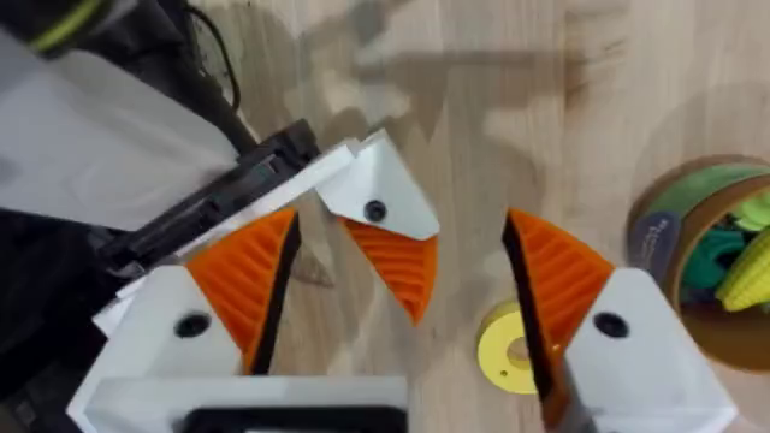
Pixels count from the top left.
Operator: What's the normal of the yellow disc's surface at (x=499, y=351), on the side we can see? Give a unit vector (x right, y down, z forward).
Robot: x=-0.09, y=0.30, z=-0.95
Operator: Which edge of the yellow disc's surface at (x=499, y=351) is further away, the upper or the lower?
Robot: Lower.
